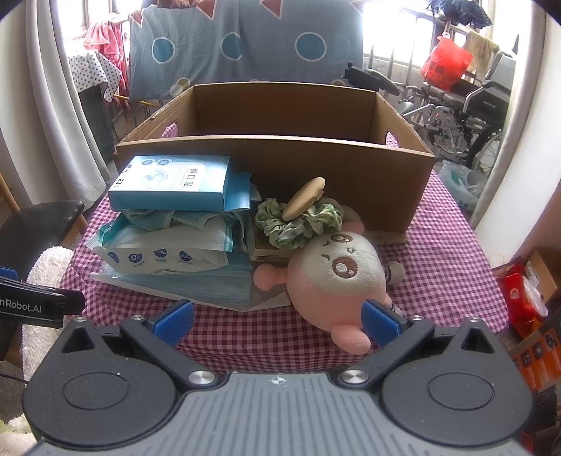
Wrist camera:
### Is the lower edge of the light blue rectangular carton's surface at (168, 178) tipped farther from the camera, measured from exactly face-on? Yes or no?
no

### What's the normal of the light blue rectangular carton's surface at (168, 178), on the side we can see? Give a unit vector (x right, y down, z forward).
[0.12, -0.74, -0.66]

